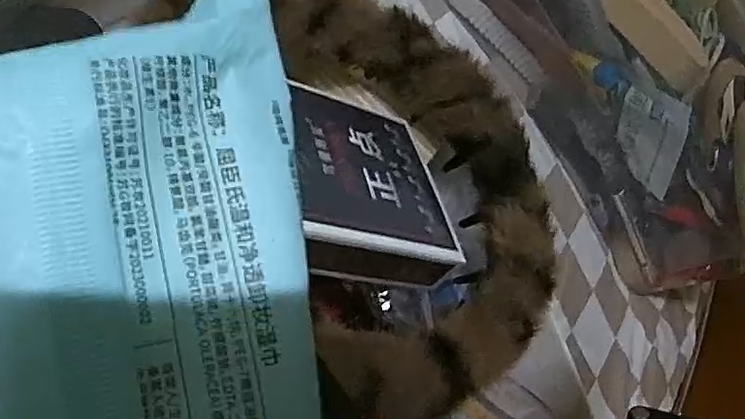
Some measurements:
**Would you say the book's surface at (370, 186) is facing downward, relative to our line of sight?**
no

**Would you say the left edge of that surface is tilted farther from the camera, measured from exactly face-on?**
no

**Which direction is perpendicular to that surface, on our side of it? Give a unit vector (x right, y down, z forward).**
(0.60, -0.52, -0.60)

